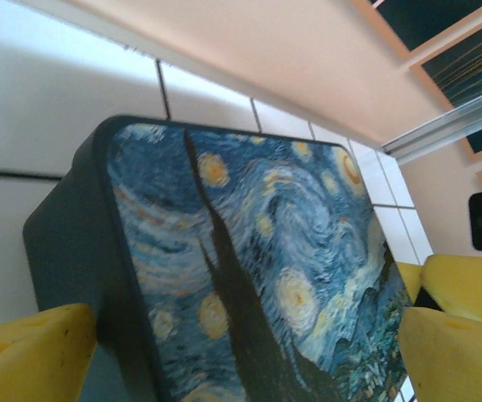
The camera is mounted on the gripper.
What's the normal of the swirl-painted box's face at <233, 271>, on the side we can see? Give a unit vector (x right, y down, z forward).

x=0.68, y=-0.36, z=-0.64

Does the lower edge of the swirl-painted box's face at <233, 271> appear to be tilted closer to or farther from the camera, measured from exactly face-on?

Closer to the camera.

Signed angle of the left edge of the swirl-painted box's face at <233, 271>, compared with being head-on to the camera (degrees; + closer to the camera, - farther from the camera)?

43

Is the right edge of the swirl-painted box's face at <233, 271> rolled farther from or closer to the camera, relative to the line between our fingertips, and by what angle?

43 degrees farther from the camera.

